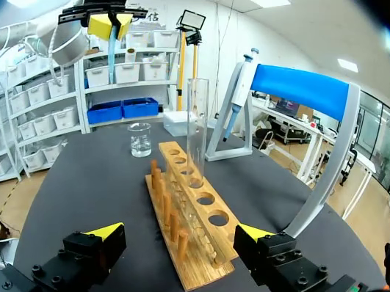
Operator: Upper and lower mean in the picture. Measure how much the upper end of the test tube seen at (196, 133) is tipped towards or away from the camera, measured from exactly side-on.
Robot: 22 deg towards
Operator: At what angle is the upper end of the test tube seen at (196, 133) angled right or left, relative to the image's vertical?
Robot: 2 deg right
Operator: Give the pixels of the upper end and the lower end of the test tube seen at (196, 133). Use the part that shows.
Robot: (197, 78) and (194, 188)
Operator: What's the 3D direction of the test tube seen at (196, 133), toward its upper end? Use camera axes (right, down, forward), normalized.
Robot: (0.03, -0.91, -0.41)
